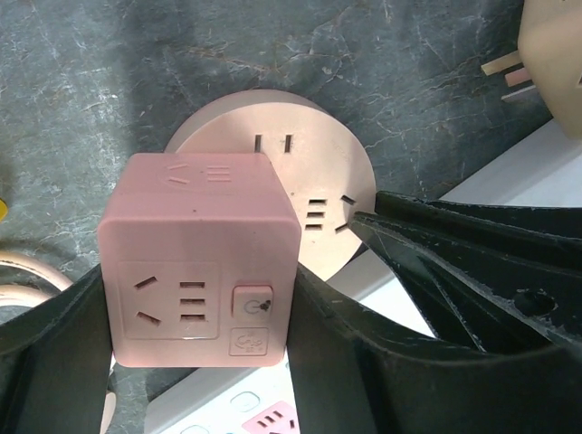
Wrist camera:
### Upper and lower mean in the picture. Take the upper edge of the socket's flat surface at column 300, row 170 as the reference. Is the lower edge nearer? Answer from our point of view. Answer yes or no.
No

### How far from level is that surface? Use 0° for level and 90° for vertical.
2 degrees

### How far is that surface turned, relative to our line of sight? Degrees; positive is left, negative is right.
-17

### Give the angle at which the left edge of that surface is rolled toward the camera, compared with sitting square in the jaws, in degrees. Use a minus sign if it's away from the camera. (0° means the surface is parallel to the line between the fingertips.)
3

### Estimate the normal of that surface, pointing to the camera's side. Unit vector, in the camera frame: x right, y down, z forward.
(0.26, 0.42, -0.87)

